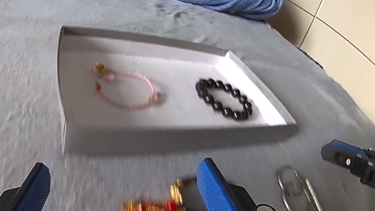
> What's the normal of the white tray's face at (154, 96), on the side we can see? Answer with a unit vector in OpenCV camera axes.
[0.39, -0.74, -0.55]
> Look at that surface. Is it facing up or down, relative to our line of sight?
up
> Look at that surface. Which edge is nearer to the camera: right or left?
the left edge
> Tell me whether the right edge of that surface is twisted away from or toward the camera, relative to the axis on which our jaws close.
away from the camera
